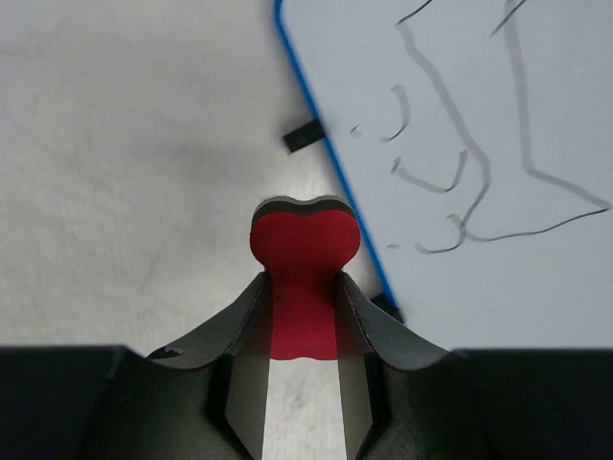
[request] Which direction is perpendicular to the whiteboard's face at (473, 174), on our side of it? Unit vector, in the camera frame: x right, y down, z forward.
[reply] [0.18, 0.21, -0.96]
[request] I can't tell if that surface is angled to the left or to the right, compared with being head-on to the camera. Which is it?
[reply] right
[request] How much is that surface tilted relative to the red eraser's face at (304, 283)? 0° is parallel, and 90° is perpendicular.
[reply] 18°
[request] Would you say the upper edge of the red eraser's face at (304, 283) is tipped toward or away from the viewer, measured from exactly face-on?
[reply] toward
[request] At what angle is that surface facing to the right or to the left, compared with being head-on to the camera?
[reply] right by 3°
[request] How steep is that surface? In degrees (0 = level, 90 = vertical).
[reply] 17°
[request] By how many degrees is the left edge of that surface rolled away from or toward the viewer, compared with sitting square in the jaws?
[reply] toward by 3°
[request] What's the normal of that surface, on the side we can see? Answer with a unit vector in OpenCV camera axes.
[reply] [0.04, 0.48, -0.88]
